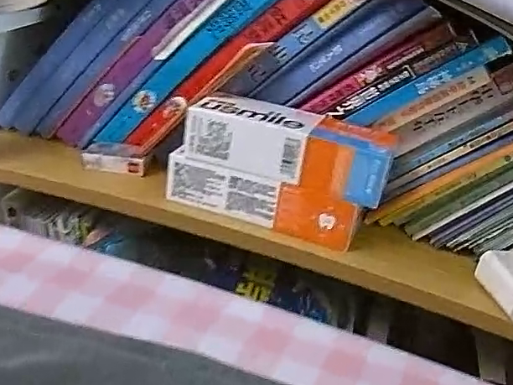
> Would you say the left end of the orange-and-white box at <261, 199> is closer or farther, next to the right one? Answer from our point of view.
farther
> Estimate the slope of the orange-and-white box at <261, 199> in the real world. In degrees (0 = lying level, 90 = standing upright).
2 degrees
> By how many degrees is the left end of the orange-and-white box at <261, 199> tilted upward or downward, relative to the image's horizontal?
18 degrees upward
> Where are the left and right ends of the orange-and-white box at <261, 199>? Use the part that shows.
<165, 170> and <356, 232>
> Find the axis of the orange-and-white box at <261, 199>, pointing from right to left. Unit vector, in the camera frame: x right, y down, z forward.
[-0.92, -0.30, 0.24]
